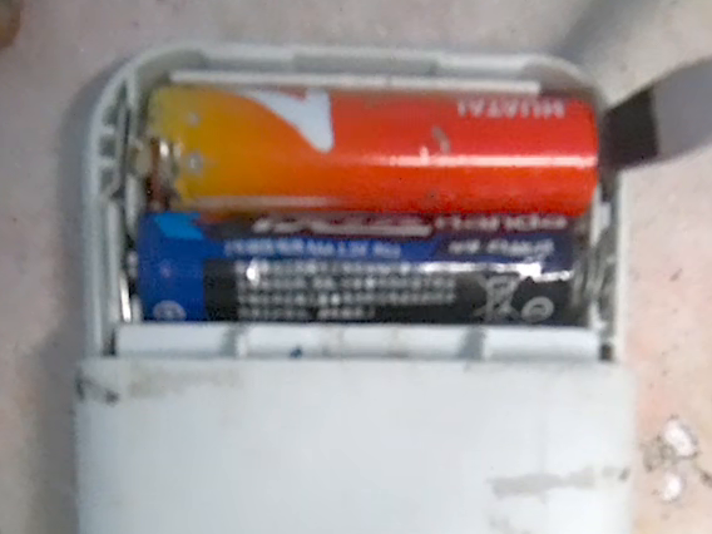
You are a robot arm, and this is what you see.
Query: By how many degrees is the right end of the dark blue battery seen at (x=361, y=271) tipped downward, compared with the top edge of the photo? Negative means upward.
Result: 0
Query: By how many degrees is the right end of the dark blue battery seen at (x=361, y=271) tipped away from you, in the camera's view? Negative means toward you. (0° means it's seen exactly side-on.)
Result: 5
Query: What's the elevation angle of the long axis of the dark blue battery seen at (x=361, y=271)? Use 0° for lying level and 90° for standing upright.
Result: 2°
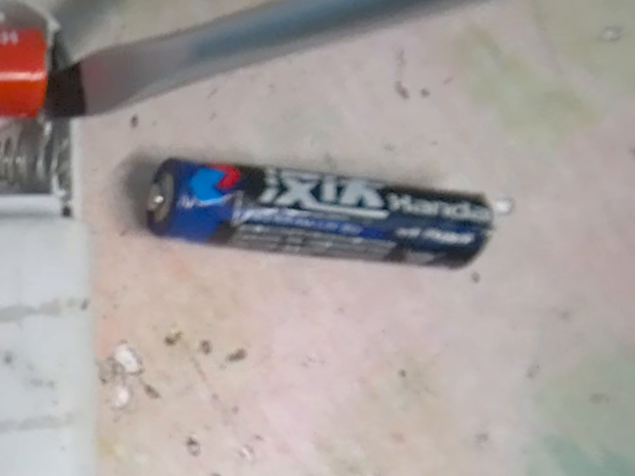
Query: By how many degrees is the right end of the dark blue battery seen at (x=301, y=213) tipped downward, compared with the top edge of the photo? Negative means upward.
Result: 7
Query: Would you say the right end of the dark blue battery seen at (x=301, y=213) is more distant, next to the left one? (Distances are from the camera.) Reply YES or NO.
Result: YES
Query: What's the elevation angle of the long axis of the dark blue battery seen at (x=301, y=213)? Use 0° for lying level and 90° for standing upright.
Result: 0°
